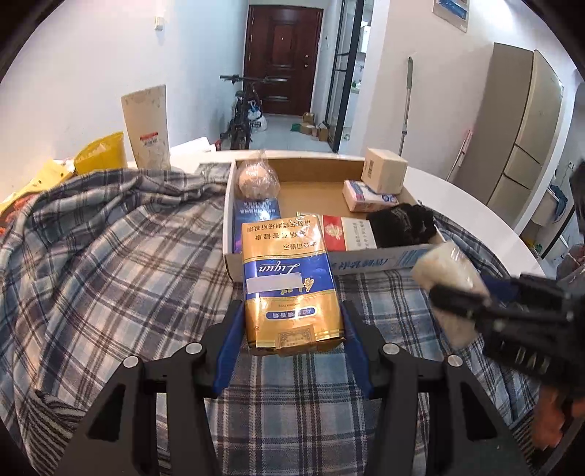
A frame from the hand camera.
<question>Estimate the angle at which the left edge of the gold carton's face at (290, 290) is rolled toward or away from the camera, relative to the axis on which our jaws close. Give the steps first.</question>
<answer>Normal (right, down, forward): x=0.01, y=-0.61, z=-0.79
Line between the fingertips: x=1.00, y=0.01, z=0.01
Result: Away by 1 deg.</answer>
